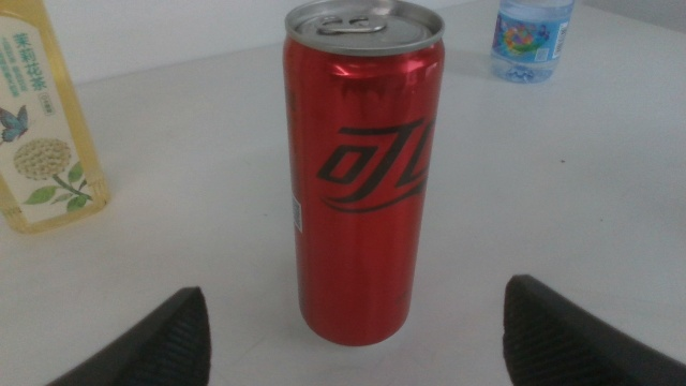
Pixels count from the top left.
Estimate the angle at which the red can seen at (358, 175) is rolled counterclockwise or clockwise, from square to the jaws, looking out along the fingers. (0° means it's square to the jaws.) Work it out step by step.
Ends: lower (352, 344); upper (365, 0)
Axis, upper to lower (right, down, forward): x=-0.01, y=0.79, z=0.61
Fingers: x=0.00, y=-0.36, z=0.93
Result: clockwise by 3 degrees
